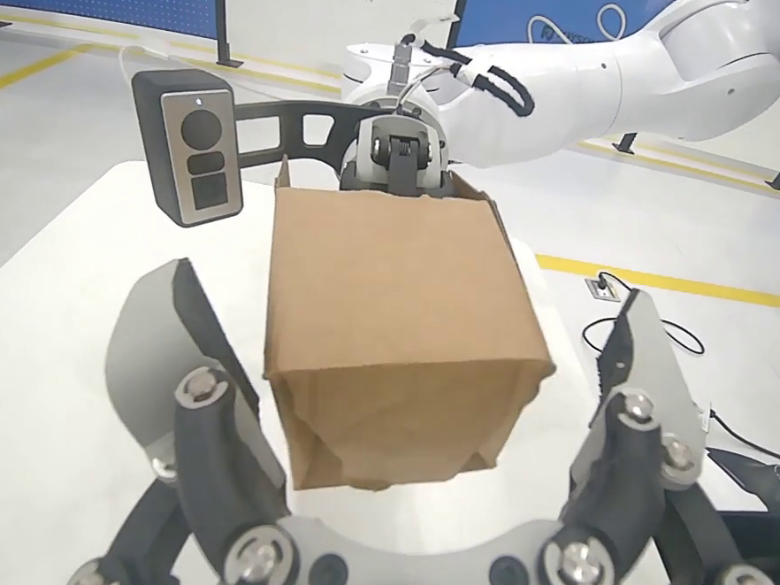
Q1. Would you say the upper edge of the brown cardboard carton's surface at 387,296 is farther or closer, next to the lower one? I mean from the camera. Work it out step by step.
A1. Normal (right, down, forward): [0.06, -0.63, -0.78]
Result: farther

